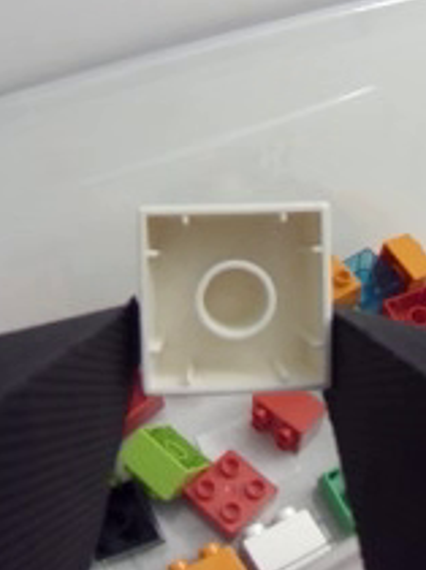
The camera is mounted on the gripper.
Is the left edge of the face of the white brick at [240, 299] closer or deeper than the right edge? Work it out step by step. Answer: Normal (right, down, forward): x=0.12, y=0.03, z=-0.99
Result: Closer.
